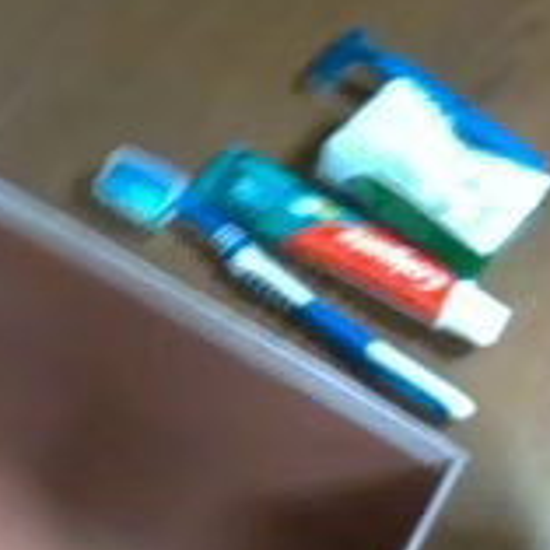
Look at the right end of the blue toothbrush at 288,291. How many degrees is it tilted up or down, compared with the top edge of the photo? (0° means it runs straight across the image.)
37 deg down

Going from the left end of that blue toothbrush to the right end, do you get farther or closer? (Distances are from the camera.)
closer

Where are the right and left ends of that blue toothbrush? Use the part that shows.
464,424 and 109,157

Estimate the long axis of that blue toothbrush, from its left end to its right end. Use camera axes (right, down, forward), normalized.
[0.78, 0.57, -0.26]

